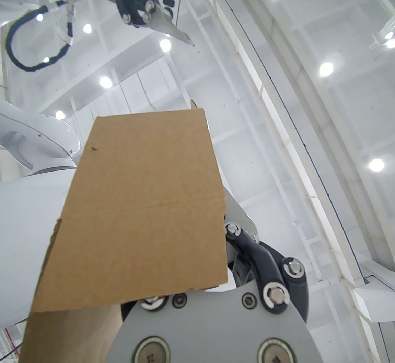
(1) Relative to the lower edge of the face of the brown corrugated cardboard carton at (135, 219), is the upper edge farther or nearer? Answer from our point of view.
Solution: farther
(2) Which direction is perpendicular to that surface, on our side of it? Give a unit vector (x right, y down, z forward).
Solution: [-0.01, -0.53, -0.85]
